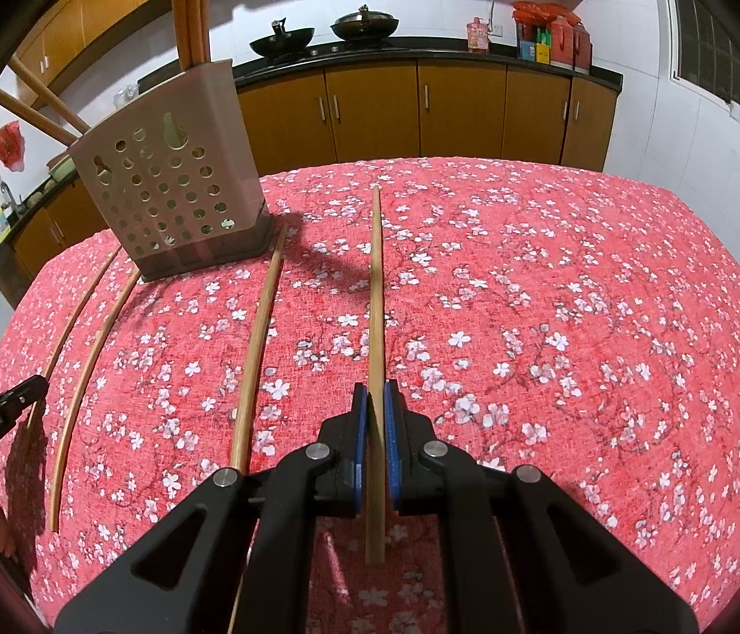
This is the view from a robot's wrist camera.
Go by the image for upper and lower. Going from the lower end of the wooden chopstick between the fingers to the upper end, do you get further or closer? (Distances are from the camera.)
further
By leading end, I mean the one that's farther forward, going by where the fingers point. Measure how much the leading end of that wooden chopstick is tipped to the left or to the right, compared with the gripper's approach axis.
0°
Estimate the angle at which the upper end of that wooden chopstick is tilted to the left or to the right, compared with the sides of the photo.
0°
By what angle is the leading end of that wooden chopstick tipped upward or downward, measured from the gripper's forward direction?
upward by 34°
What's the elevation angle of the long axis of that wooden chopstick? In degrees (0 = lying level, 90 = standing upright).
1°
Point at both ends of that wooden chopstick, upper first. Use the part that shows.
377,185 and 376,563
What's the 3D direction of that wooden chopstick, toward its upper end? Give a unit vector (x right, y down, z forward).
(0.02, -0.76, 0.66)
